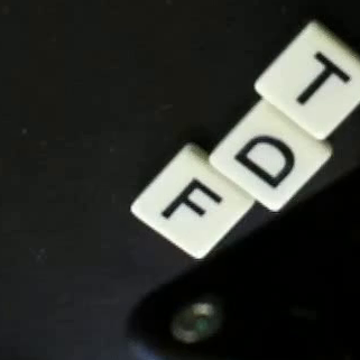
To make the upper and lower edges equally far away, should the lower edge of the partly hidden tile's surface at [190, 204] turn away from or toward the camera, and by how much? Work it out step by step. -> Normal (right, down, forward): (-0.19, 0.47, -0.86)
Result: turn it 30° toward the camera
